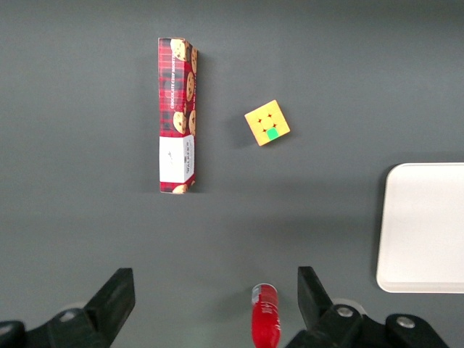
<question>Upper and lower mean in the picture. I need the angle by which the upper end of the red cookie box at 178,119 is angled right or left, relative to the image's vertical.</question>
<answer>right by 2 degrees</answer>
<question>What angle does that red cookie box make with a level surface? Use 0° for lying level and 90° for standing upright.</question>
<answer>1 degree</answer>
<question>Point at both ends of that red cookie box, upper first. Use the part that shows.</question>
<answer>180,38 and 175,193</answer>
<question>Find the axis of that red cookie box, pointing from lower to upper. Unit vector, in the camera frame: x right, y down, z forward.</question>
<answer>(0.07, -0.98, -0.18)</answer>
